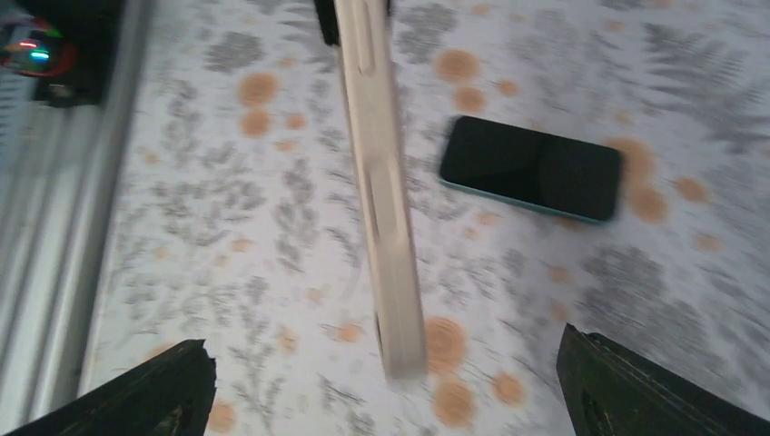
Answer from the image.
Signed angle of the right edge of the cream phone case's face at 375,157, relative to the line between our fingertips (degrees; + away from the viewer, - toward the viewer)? 5
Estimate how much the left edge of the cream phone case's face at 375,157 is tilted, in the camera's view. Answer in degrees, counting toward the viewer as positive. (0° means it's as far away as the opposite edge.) 1
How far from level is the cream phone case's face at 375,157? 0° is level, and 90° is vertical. 28°
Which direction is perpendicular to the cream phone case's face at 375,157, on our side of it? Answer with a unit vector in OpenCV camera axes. (0.04, 0.09, -1.00)
